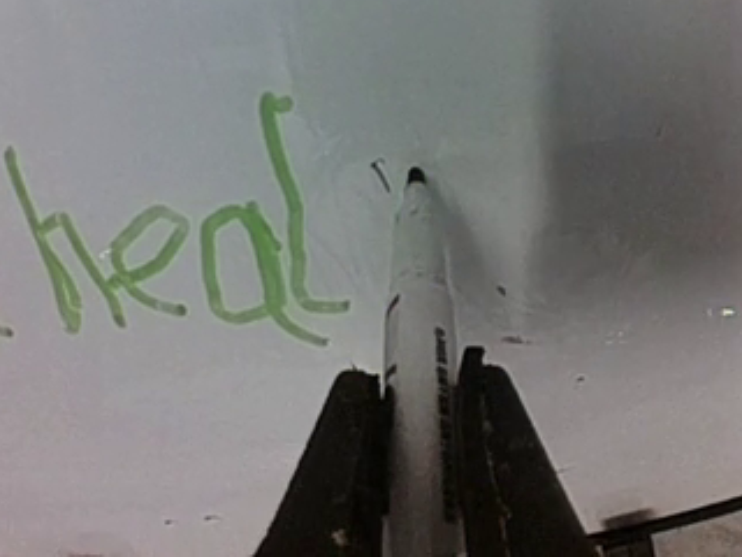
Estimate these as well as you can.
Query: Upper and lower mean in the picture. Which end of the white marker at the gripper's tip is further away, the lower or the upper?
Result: Upper
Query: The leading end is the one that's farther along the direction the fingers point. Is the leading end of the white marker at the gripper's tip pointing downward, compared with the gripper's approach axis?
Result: Yes
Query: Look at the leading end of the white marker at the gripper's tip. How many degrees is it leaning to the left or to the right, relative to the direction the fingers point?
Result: 0 degrees
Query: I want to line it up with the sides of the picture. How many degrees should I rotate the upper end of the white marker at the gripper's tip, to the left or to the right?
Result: Turn it right by 1 degree
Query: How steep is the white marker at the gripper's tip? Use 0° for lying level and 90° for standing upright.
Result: 42 degrees
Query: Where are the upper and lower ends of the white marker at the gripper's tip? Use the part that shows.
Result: (420, 168) and (424, 556)
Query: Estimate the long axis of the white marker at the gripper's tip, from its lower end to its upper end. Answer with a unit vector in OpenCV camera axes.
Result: x=0.06, y=-0.46, z=0.89
